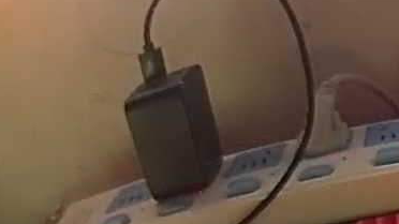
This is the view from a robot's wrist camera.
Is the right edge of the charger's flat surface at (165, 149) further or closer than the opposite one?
closer
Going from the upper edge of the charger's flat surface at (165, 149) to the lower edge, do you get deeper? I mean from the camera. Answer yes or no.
yes
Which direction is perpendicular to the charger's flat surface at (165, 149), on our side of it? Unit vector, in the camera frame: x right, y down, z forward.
(-0.17, 0.35, -0.92)
